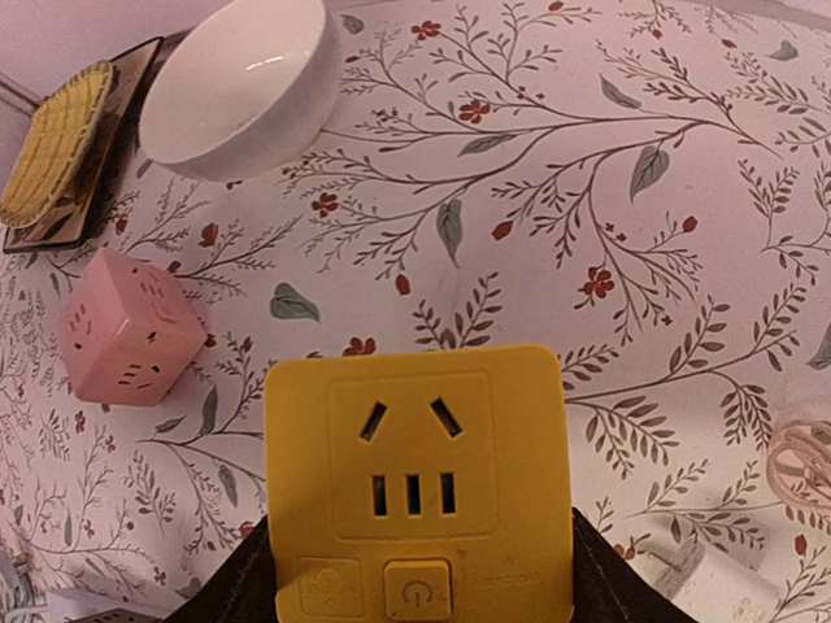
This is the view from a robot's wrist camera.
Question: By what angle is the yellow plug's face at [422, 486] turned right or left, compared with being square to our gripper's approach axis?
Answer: Left by 6 degrees

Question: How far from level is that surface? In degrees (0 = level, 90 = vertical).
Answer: 12 degrees

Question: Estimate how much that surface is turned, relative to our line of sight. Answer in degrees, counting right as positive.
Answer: -4

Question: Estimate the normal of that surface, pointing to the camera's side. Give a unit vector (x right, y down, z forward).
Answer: [-0.09, -0.26, -0.96]

